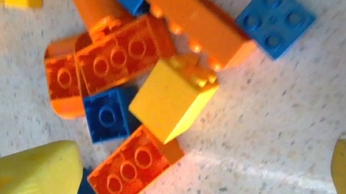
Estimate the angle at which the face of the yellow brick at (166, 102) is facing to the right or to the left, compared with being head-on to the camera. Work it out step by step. Normal (right, down, forward): x=-0.48, y=0.17, z=-0.86
Result: left by 30°
